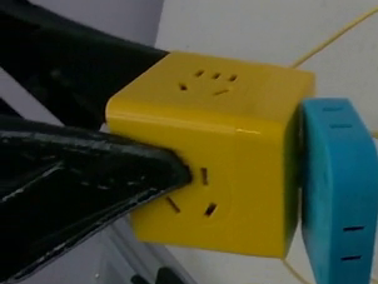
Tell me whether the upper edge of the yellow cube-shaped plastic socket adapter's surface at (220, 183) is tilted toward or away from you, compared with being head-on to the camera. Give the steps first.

Normal (right, down, forward): (-0.36, 0.42, -0.84)
Result: toward me

